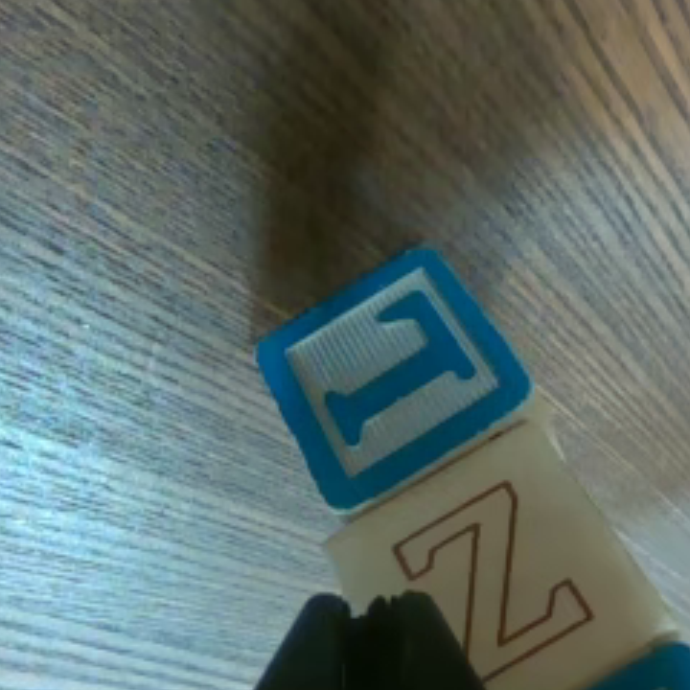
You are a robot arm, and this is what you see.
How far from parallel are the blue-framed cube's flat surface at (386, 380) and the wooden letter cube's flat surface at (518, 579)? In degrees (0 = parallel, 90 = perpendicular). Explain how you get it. Normal (right, down, forward): [-0.33, -0.45, -0.83]
Other normal: [-0.30, -0.48, -0.82]
Result: 2 degrees
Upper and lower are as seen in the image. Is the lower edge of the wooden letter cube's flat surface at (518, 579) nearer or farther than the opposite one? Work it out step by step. Normal (right, down, forward): [-0.30, -0.48, -0.82]
Result: Nearer
